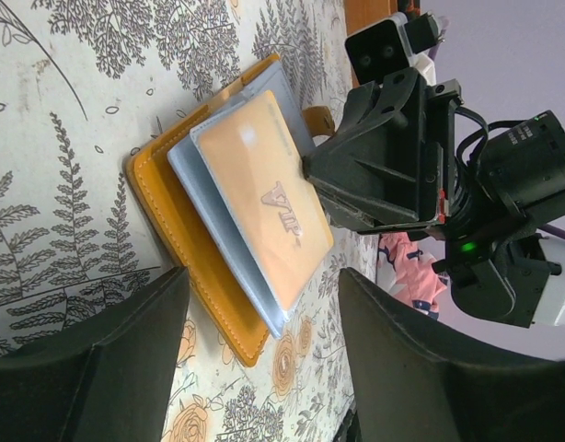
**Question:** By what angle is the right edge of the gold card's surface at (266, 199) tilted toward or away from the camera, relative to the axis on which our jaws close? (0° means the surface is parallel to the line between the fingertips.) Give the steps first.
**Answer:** Normal (right, down, forward): [0.81, -0.06, -0.58]
Line between the fingertips: [1.00, 0.00, 0.03]
Result: away from the camera by 52 degrees

